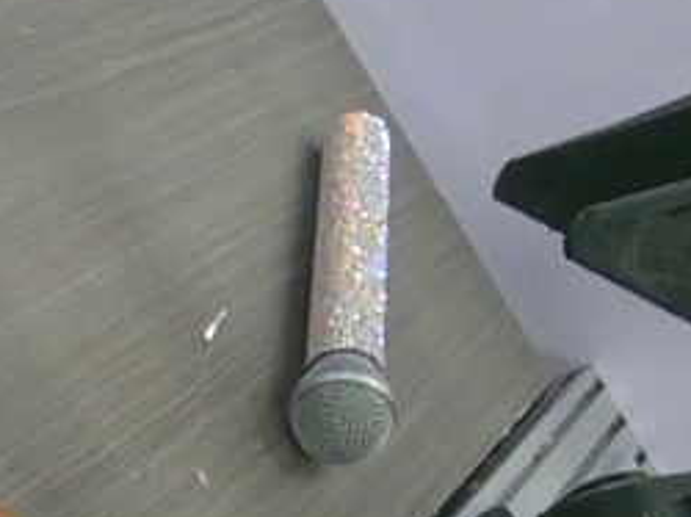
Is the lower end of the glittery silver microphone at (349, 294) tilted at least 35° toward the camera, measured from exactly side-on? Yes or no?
Yes.

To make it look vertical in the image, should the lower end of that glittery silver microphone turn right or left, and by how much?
Turn it 3° right.

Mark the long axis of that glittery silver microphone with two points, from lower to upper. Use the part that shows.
(339, 463) and (359, 114)

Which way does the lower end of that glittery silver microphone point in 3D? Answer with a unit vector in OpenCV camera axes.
[-0.02, 0.63, -0.77]

